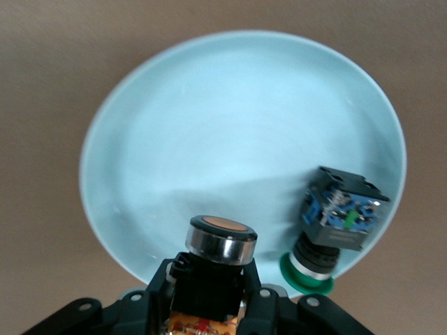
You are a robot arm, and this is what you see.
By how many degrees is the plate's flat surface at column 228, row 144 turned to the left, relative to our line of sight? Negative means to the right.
-3
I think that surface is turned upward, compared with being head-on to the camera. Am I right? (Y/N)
N
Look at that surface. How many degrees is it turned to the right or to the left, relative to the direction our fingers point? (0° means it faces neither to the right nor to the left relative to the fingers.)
Right by 2°
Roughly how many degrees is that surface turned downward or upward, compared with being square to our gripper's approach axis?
Down by 24°
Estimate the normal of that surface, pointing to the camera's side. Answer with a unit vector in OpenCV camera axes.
(0.04, 0.47, -0.88)
